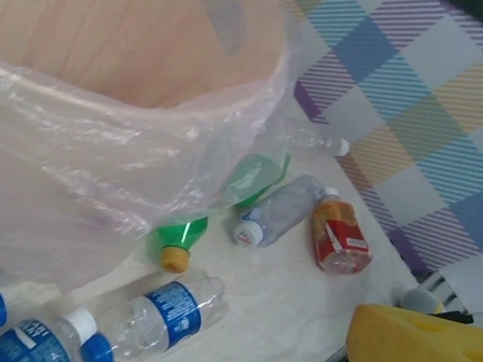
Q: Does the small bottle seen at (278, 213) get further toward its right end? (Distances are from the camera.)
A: Yes
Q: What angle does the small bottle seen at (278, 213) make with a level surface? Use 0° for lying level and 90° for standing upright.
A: 5°
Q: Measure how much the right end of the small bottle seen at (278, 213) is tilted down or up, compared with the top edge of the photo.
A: 37° up
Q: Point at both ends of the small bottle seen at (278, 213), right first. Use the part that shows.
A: (319, 181) and (238, 244)
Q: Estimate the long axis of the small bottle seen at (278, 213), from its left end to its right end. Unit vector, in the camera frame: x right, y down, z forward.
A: (0.58, -0.37, 0.73)
